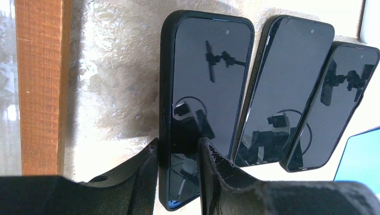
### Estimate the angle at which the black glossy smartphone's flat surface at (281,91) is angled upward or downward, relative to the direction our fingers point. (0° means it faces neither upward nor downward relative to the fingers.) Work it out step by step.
Normal (right, down, forward): [0.31, 0.41, -0.86]
Fingers: [0.01, -0.73, 0.68]
Result: Up by 22°

